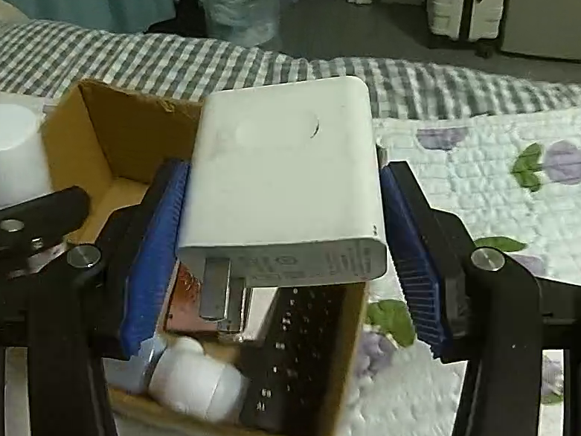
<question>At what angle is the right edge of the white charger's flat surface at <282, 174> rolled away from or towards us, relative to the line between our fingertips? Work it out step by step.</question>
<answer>Normal (right, down, forward): [-0.15, -0.45, -0.88]
Line between the fingertips: [1.00, 0.00, 0.01]
Result: 9° towards.</answer>
